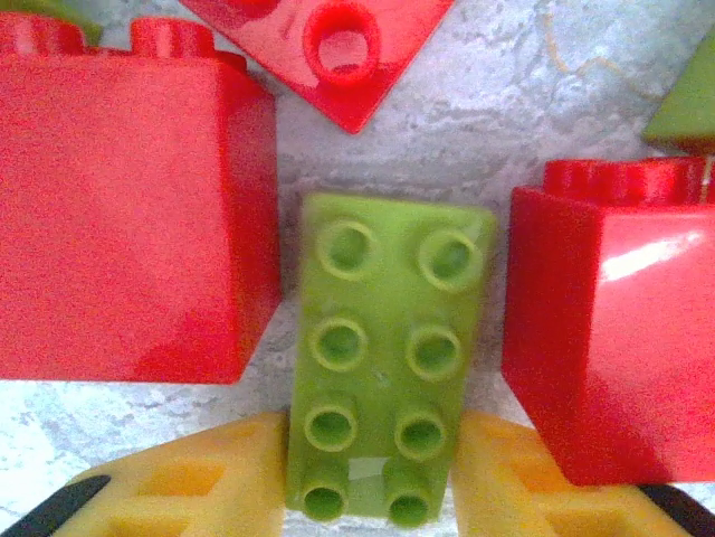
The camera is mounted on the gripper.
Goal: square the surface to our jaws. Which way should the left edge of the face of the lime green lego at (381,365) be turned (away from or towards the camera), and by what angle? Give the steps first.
Normal (right, down, forward): (-0.03, 0.29, -0.96)
Line between the fingertips: (1.00, 0.00, -0.03)
Result: 0 degrees
